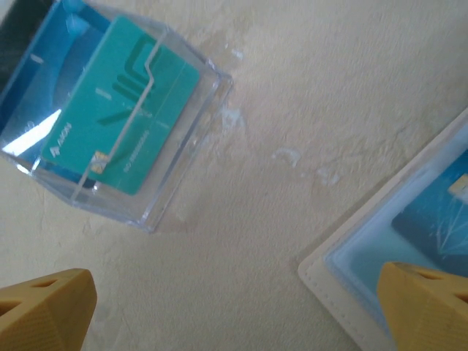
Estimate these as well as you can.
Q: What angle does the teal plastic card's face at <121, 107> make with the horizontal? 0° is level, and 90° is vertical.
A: 61°
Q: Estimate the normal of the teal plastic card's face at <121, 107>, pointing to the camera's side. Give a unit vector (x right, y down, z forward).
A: [0.48, 0.21, -0.85]
